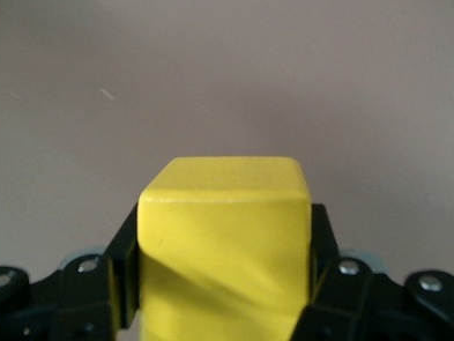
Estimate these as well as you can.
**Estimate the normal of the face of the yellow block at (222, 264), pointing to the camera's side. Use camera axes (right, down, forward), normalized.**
(-0.08, 0.14, -0.99)

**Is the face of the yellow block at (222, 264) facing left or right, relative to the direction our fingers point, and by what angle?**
1 deg left.

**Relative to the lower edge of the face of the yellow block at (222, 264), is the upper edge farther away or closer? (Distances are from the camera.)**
Closer.

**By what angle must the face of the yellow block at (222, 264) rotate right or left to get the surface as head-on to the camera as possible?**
Turn it 5 deg right.

